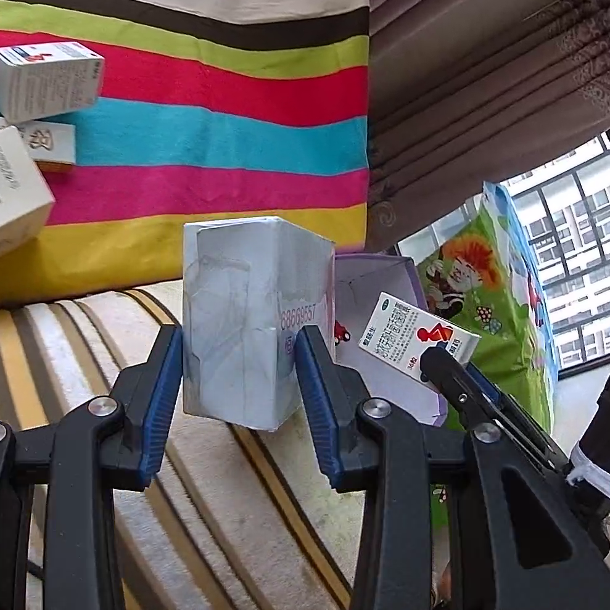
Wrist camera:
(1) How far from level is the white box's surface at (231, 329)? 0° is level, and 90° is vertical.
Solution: 64 degrees
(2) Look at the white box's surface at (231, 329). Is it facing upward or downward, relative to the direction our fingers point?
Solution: up
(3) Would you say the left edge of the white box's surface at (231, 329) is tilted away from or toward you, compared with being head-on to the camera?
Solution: away
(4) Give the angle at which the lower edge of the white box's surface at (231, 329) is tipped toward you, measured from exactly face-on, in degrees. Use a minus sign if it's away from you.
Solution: -7
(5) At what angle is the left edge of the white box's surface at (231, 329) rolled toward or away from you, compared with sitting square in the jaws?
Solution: away by 25 degrees
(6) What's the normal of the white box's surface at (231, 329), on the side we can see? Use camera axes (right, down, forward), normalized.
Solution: (-0.24, 0.06, -0.97)
